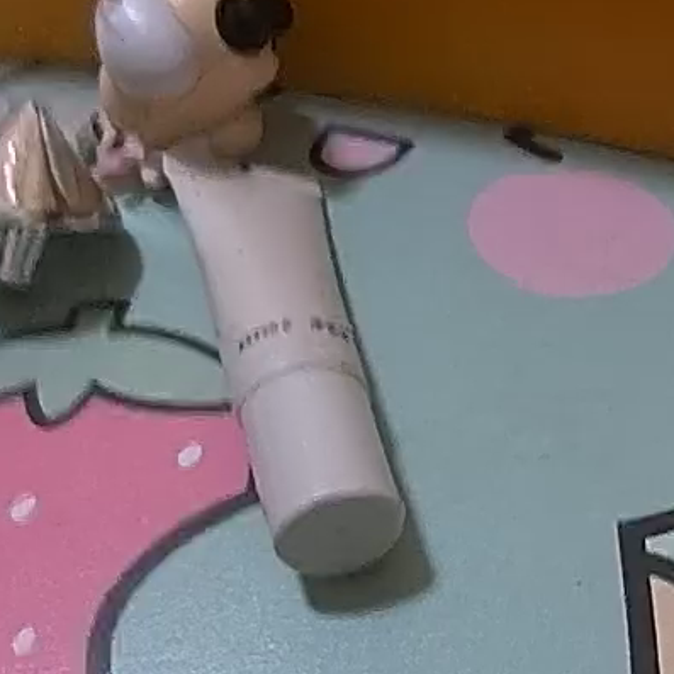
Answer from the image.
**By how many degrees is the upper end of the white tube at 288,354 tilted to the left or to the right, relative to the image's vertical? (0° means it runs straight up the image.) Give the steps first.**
Ends: upper 235,134; lower 347,573
Result: 14° left

